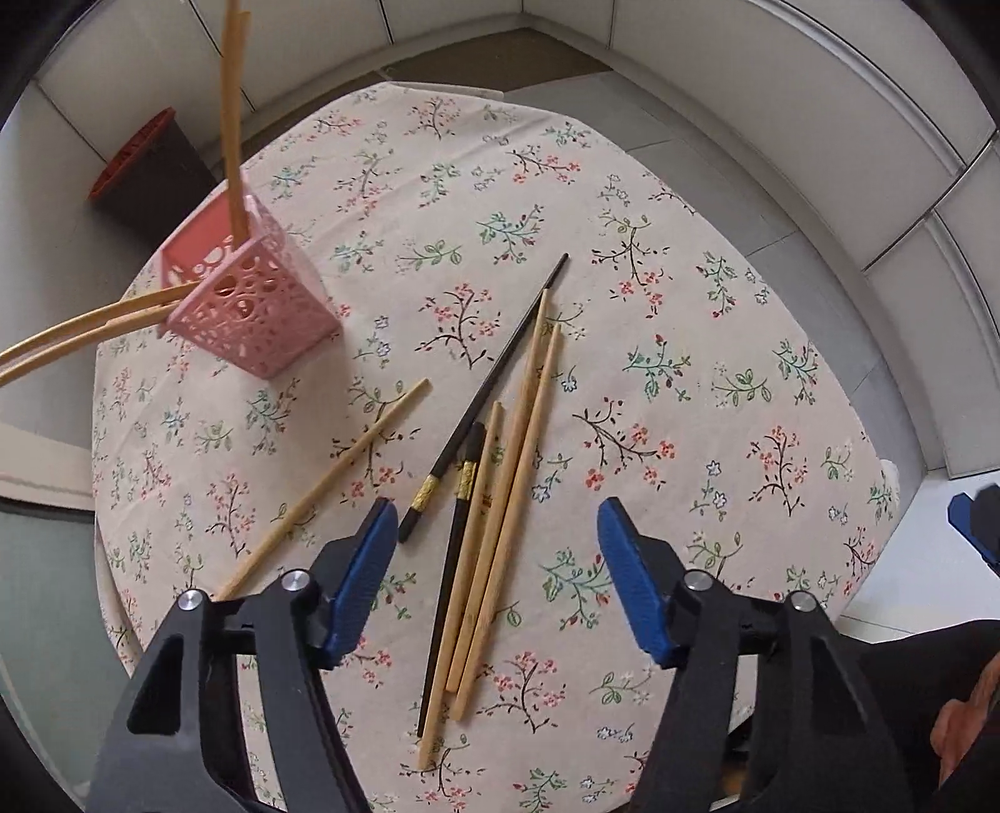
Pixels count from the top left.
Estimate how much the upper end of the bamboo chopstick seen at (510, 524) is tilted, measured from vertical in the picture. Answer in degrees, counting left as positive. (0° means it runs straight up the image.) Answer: -14
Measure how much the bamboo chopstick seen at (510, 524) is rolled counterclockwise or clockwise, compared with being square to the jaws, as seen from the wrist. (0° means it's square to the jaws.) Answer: Clockwise by 16°
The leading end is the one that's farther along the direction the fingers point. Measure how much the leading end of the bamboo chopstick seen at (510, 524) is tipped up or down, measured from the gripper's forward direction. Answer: Up by 62°
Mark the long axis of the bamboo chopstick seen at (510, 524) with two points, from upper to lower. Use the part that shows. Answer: (558, 324) and (456, 719)
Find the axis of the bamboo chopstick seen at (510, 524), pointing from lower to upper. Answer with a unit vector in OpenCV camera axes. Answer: x=0.24, y=-0.94, z=0.22
